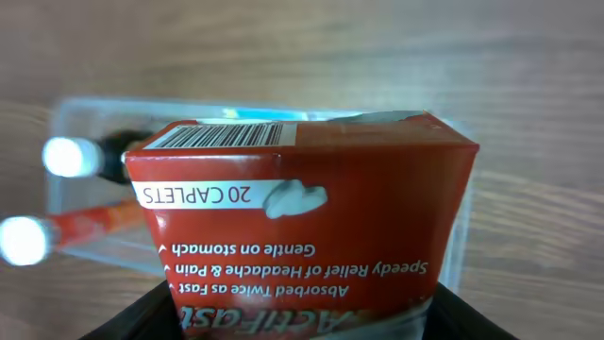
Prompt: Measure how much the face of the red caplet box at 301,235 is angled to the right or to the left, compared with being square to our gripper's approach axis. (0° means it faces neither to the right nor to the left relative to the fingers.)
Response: left by 1 degree

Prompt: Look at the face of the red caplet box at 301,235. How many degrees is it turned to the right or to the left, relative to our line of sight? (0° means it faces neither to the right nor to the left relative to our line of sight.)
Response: left by 1 degree

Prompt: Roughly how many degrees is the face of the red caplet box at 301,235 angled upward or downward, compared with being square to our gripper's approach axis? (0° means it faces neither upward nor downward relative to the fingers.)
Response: down by 1 degree

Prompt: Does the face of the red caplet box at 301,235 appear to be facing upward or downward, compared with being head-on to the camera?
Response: down

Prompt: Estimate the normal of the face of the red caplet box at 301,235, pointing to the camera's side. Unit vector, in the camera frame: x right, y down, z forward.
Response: (-0.01, 0.43, -0.90)

